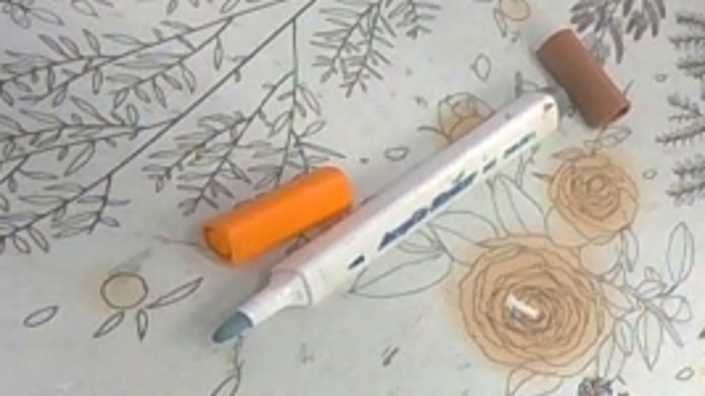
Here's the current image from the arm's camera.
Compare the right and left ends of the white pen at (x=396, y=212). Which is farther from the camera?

Right

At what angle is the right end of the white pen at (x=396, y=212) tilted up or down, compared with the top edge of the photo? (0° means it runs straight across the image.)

36° up

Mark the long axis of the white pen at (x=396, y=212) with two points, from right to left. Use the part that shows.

(x=555, y=98) and (x=215, y=341)

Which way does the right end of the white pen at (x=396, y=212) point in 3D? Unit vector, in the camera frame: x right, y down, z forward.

x=0.71, y=-0.56, z=0.44

